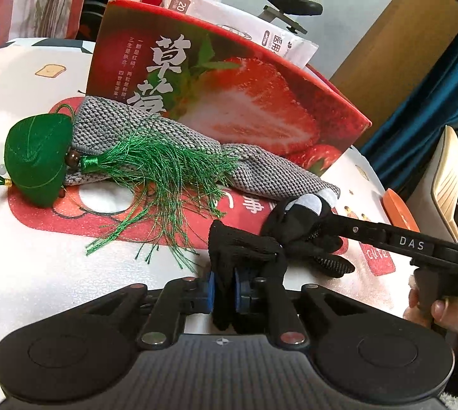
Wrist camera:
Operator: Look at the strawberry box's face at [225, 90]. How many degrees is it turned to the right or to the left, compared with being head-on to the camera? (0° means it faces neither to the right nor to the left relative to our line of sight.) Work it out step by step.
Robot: Normal (right, down, forward): (0.19, 0.79, -0.58)
Result: 12° to the right
